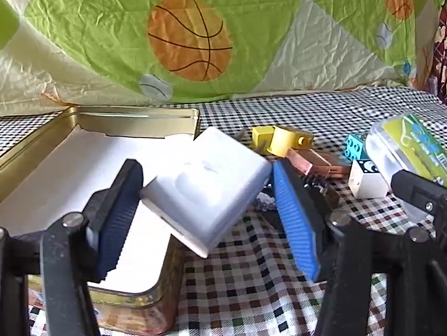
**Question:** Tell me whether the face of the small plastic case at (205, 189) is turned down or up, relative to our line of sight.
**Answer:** up

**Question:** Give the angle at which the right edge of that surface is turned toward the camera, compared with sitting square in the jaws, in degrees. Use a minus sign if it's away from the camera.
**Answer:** -2

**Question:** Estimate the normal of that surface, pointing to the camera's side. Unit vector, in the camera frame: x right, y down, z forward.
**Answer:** (0.10, -0.46, -0.88)

